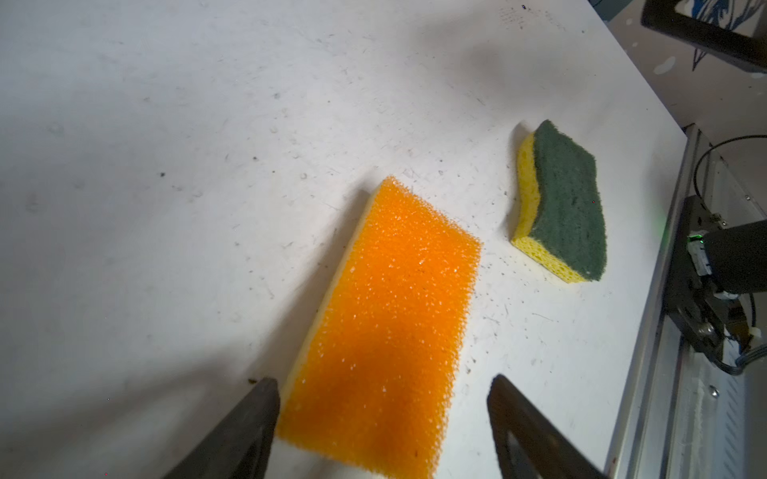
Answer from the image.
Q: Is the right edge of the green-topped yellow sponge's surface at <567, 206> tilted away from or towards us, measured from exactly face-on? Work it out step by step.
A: Normal (right, down, forward): (0.40, -0.27, -0.88)
Result: away
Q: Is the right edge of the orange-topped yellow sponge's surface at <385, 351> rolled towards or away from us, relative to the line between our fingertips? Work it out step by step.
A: Normal (right, down, forward): (0.40, -0.27, -0.87)
Line between the fingertips: (1.00, 0.00, 0.02)
Result: away
